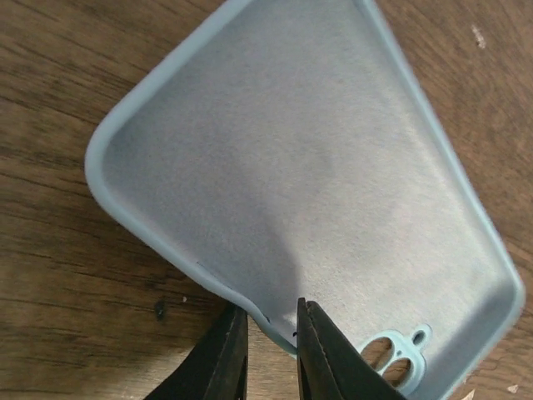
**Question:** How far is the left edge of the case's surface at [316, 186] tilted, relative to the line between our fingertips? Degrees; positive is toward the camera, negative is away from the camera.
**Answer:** 23

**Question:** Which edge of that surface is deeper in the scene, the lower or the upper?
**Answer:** the lower edge

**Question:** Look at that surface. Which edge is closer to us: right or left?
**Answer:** the left edge

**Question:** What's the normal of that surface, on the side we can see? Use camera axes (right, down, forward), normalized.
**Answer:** (0.38, 0.17, -0.91)

